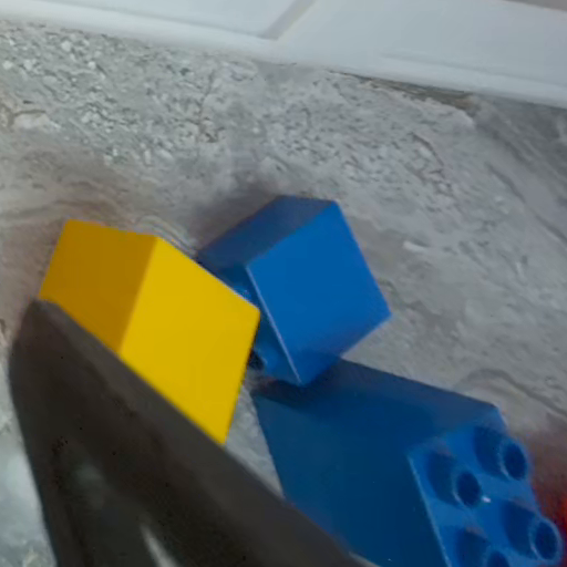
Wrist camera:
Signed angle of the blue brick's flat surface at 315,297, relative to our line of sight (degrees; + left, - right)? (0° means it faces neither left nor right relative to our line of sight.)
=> -52
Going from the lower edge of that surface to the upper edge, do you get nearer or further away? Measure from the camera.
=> nearer
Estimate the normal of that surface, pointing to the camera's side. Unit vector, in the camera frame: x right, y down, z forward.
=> [0.77, 0.09, -0.63]
